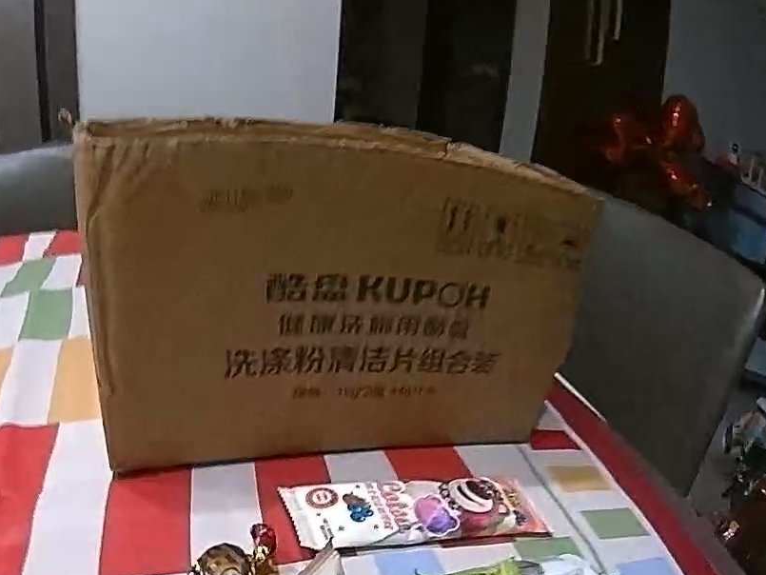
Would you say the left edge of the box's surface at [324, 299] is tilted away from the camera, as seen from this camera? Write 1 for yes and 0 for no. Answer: 0
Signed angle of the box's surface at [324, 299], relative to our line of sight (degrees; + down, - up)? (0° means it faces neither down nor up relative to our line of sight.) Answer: 25
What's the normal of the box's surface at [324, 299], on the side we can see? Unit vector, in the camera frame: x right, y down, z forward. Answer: (0.39, 0.39, -0.84)
